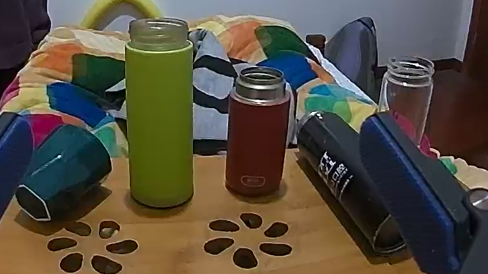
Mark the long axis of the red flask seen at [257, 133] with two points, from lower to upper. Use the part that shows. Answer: [252, 198] and [262, 67]
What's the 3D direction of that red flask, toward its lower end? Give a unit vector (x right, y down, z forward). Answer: x=-0.05, y=0.93, z=0.37
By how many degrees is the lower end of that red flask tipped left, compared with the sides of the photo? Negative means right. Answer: 4
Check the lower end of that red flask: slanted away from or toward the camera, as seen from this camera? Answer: Away from the camera.
